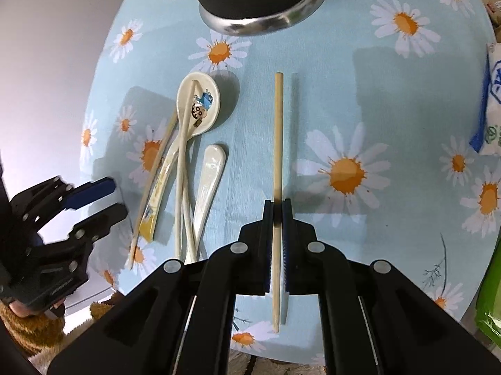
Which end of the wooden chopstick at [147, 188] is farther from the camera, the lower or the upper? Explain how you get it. Ends: upper [178, 110]; lower [129, 269]
Axis, lower to upper (right, down, forward): [0.44, -0.86, -0.25]
Result: The lower end
